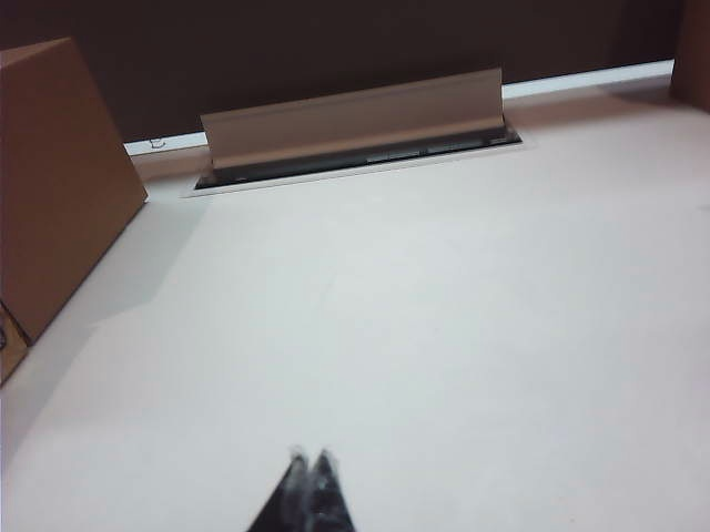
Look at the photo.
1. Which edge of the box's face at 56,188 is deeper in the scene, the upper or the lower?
upper
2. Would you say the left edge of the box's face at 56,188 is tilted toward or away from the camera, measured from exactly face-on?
toward
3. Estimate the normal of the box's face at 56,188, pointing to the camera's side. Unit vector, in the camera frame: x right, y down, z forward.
[0.98, -0.13, -0.13]
